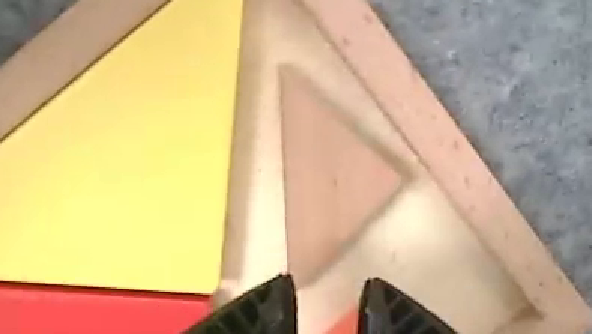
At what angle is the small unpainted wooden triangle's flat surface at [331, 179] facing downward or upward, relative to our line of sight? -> down by 14°
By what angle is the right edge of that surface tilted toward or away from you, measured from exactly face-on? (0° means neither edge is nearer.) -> away by 7°
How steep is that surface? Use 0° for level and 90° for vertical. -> 1°
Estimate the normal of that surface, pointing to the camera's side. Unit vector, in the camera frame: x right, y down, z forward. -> [0.08, 0.23, -0.97]
